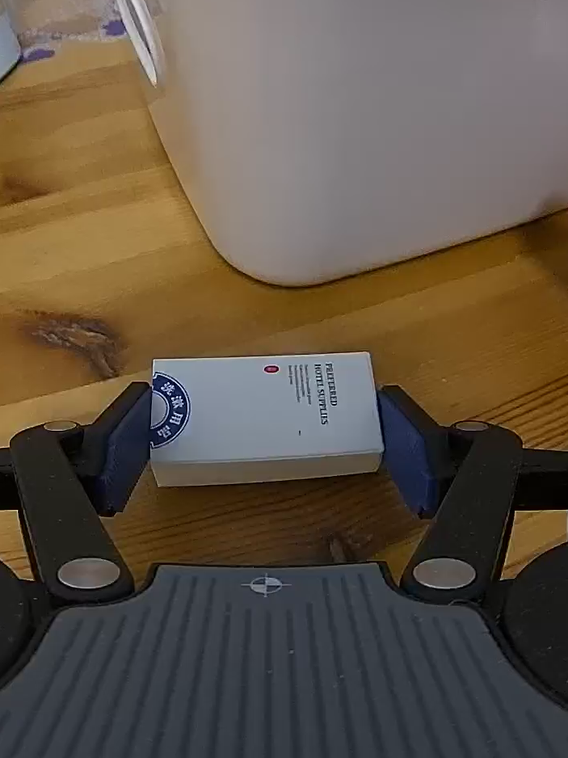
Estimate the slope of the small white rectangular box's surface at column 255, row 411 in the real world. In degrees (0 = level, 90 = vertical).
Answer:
4°
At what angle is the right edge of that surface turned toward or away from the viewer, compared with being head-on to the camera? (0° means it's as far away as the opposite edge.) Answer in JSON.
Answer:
{"direction": "none", "degrees": 0}
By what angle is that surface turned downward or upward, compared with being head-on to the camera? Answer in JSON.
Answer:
{"direction": "up", "degrees": 23}
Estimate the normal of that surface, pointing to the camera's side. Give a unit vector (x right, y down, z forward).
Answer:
[0.04, -0.44, -0.90]
